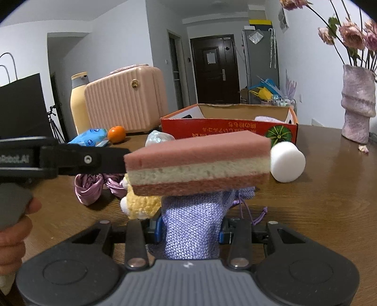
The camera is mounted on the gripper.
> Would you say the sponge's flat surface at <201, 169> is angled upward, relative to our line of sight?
no
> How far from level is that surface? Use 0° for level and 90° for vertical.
79 degrees
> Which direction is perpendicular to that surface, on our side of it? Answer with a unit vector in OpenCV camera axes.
(-0.02, 0.22, -0.97)
